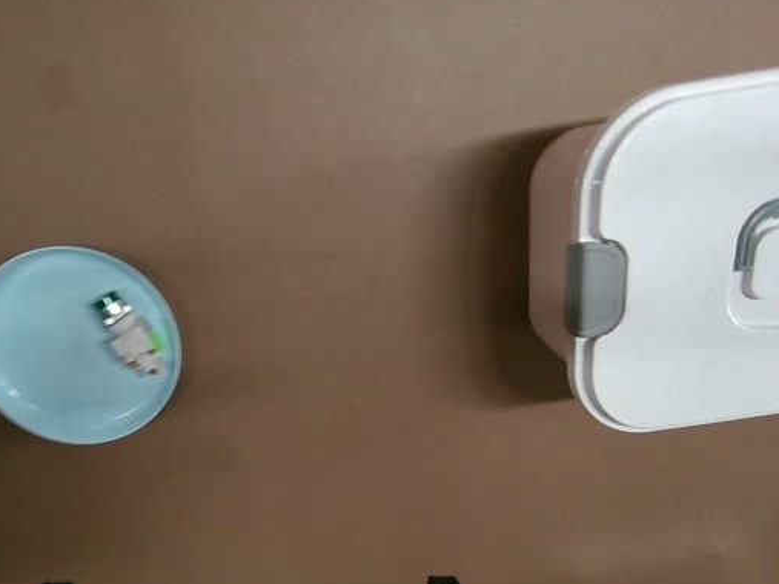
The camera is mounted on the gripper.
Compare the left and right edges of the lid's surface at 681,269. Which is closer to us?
left
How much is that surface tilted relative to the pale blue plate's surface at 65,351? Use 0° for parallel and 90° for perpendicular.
1°
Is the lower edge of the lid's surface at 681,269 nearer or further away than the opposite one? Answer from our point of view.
further away
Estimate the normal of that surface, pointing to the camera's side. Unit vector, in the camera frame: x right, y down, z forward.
[0.23, 0.22, -0.95]
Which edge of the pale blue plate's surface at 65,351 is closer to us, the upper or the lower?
upper
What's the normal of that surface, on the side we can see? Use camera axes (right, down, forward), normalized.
[0.23, 0.23, -0.95]
